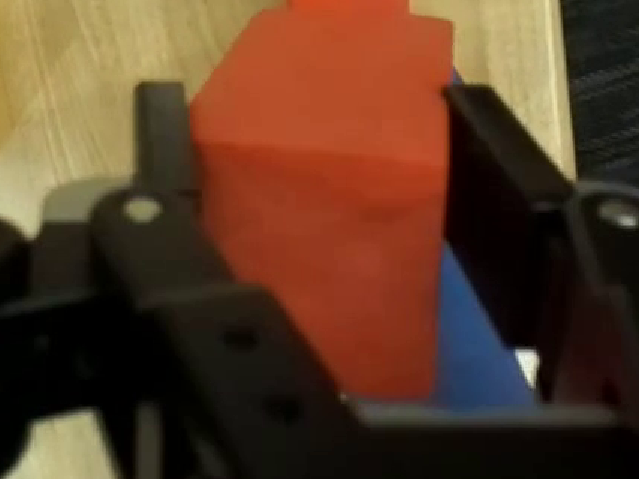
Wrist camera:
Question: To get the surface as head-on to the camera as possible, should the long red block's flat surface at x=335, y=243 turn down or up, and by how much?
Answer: turn it 21 degrees up

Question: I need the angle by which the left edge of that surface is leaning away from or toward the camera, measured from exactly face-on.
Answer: 5 degrees away from the camera

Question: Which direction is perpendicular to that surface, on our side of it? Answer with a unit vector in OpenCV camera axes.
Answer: x=-0.09, y=0.36, z=-0.93

